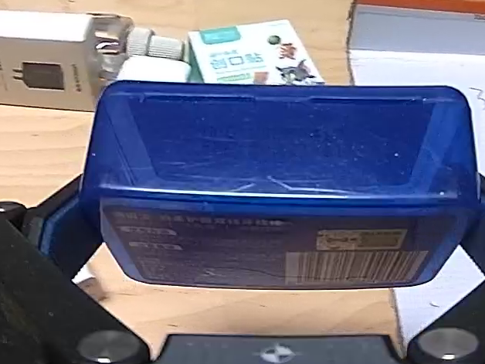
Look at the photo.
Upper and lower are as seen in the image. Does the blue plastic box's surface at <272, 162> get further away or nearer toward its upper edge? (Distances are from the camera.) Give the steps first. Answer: Normal (right, down, forward): x=-0.03, y=-0.39, z=-0.92
Result: further away
